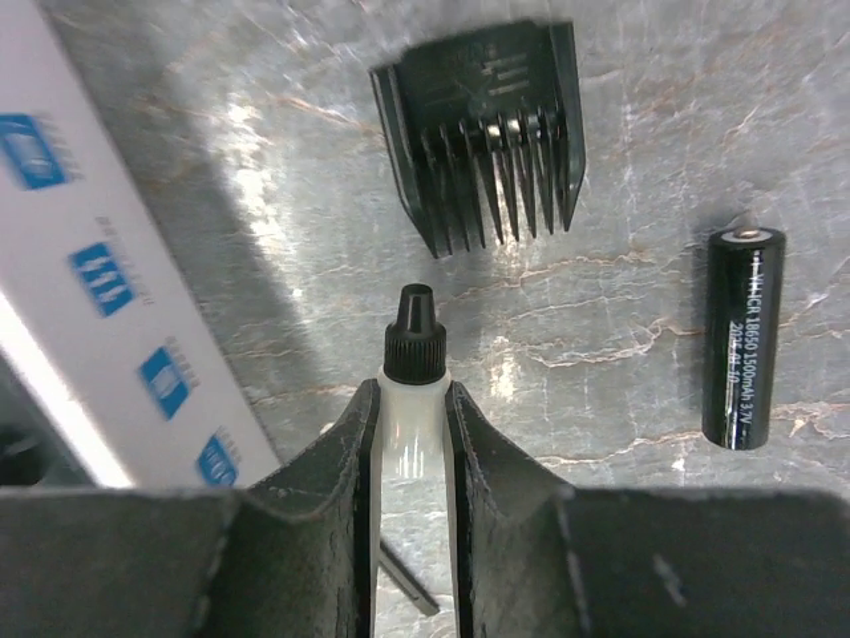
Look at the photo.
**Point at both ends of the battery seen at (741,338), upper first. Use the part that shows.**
(750,226) and (732,450)

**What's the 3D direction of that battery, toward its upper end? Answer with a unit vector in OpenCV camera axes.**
[-0.15, -0.92, -0.35]

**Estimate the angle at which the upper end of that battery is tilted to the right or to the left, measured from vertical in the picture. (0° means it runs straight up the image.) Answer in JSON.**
{"direction": "right", "degrees": 4}

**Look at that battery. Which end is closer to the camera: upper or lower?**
Upper

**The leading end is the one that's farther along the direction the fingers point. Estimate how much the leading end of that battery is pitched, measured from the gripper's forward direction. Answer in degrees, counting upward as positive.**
62

